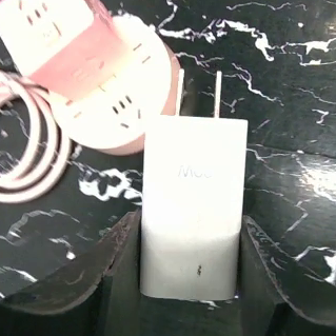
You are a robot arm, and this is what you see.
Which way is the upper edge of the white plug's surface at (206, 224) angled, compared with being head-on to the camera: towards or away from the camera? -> towards the camera
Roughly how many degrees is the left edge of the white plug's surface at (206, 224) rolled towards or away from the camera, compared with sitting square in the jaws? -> away from the camera by 1 degree
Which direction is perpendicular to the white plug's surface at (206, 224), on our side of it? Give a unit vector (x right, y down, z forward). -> [-0.09, 0.09, -0.99]
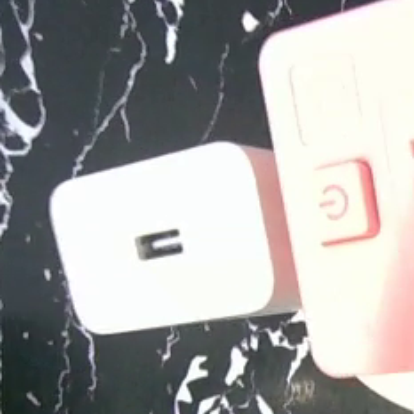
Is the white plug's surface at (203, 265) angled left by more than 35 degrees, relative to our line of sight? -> yes
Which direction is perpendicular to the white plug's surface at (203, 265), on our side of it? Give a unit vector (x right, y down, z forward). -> [-0.72, -0.03, -0.70]
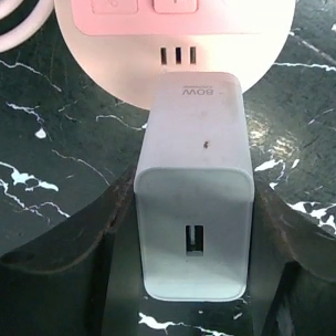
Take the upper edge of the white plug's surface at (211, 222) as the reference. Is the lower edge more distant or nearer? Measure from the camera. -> more distant
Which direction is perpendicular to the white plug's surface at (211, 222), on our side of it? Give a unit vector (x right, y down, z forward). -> [-0.09, 0.50, -0.86]
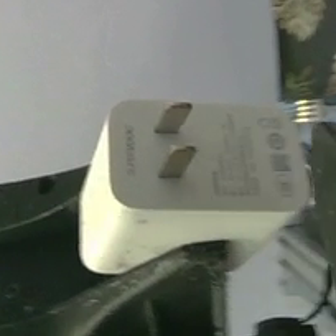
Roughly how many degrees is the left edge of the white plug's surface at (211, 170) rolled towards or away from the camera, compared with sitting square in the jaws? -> towards the camera by 9 degrees
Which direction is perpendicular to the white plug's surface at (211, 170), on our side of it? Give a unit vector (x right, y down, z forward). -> [0.15, -0.41, -0.90]
